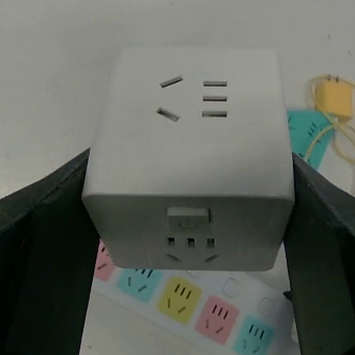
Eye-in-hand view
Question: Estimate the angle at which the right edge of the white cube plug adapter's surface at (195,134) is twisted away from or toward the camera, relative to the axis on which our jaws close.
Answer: 1° away.

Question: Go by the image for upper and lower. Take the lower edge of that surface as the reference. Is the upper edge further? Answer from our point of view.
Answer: Yes.

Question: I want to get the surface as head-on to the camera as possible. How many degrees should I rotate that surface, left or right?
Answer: Turn it 1° right.

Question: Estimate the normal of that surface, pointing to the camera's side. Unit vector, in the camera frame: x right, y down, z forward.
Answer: (-0.05, -0.46, -0.88)

